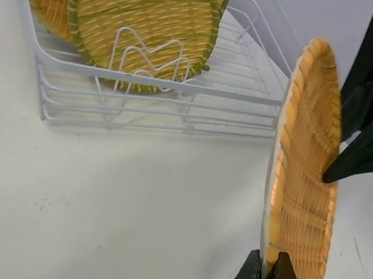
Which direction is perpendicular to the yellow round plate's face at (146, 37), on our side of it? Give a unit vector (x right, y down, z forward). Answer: x=0.42, y=0.28, z=-0.86
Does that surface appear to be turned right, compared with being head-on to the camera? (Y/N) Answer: Y
